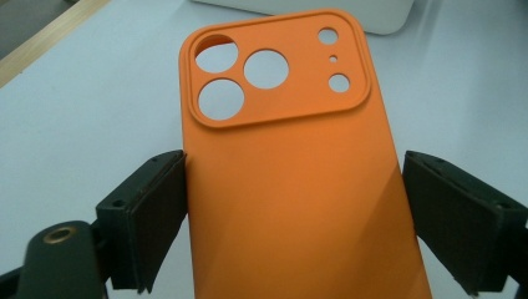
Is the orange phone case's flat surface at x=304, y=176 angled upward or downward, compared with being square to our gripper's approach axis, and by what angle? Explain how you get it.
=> Normal (right, down, forward): [-0.05, -0.23, -0.97]
Fingers: [0.00, -0.30, 0.95]
Result: 31° upward
